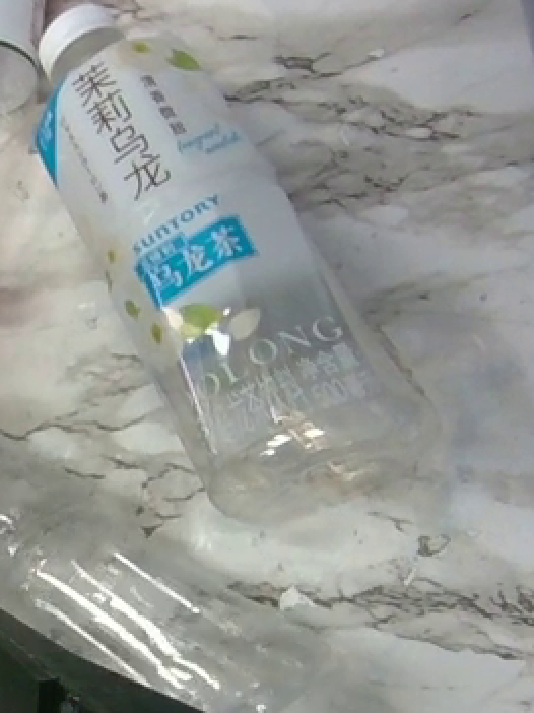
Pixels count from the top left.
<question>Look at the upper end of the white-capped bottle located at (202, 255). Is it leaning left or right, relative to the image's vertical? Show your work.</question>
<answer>Ends: upper (67, 9); lower (335, 503)
Result: Left</answer>
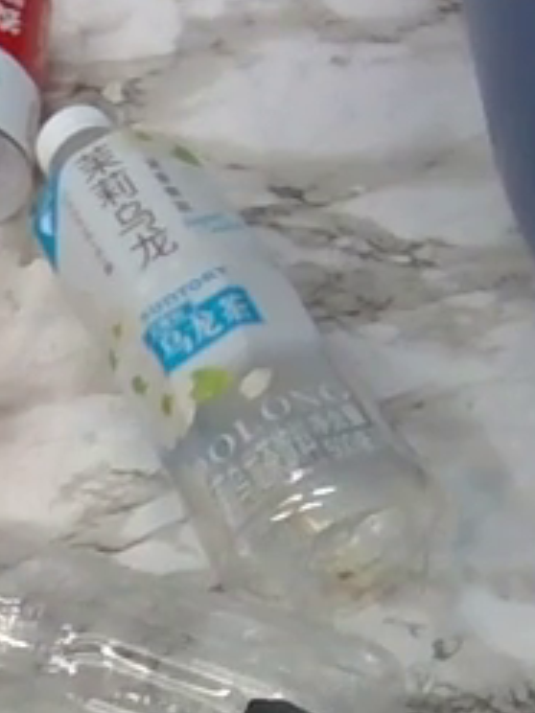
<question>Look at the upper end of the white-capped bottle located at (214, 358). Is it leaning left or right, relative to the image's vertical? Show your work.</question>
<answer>Ends: upper (55, 114); lower (371, 600)
Result: Left</answer>
